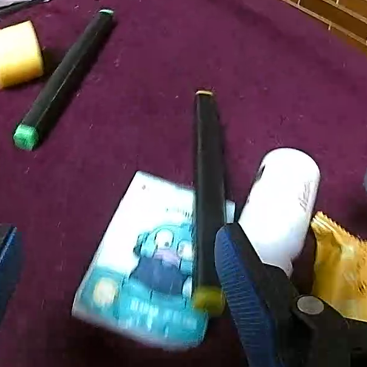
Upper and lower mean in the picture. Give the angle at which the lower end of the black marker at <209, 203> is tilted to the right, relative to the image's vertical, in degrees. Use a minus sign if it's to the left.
-2
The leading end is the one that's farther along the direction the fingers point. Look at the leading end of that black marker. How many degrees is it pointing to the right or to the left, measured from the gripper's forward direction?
13 deg right
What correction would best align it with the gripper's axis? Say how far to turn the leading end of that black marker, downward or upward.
turn it 24 deg down
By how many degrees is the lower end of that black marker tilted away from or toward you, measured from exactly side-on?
47 deg toward
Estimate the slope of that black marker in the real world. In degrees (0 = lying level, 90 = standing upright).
11 deg
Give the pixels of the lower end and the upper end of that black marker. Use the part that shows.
<202, 316> and <209, 90>
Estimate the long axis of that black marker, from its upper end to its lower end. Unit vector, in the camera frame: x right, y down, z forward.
[-0.06, 0.71, -0.70]
